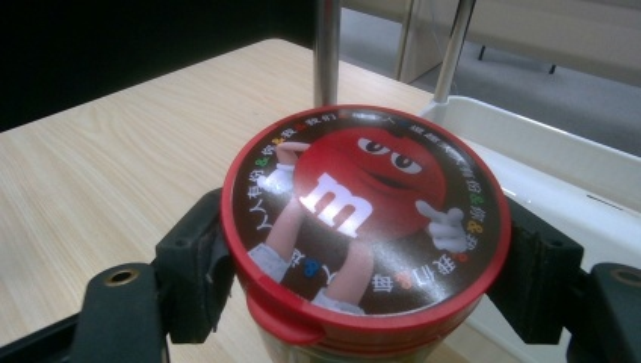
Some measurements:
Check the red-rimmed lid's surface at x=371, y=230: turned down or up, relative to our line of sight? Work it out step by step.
Normal (right, down, forward): x=0.05, y=-0.67, z=-0.74
Result: Up.

